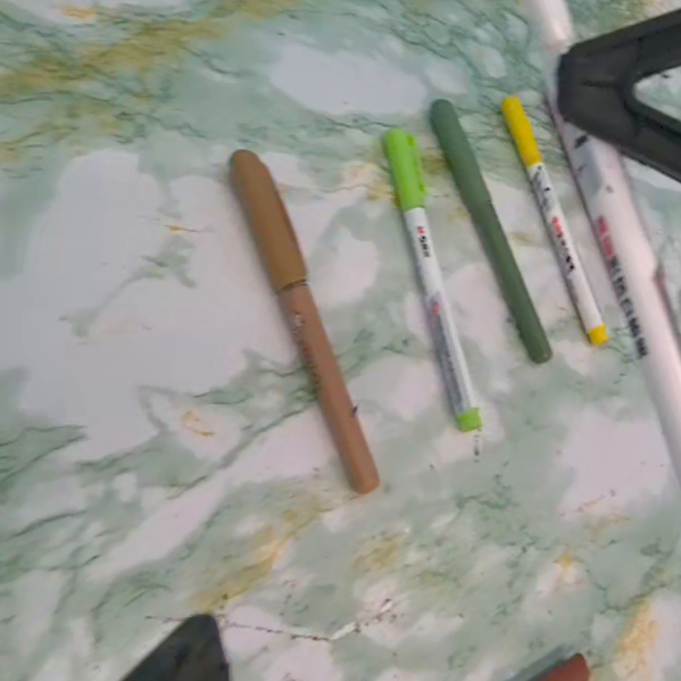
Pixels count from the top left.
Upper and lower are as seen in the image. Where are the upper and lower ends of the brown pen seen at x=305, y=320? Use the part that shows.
x=241, y=149 and x=369, y=491
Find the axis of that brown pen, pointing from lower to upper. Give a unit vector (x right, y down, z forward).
(-0.38, -0.91, 0.15)
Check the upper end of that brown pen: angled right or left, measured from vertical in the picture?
Left
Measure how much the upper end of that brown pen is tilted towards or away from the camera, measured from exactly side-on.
Away from the camera by 11 deg
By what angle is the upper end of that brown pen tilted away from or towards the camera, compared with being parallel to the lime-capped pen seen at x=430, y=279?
Towards the camera by 6 deg
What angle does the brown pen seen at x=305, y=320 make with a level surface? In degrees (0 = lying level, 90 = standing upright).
2 deg
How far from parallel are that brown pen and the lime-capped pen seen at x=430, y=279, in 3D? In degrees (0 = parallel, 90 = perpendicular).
11 deg
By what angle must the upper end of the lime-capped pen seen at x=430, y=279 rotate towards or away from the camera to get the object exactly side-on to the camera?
Turn it towards the camera by 18 deg
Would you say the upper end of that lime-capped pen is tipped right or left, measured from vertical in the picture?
Left
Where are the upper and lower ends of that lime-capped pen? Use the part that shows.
x=394, y=129 and x=468, y=432
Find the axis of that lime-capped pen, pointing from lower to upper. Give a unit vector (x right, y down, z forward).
(-0.21, -0.94, 0.25)
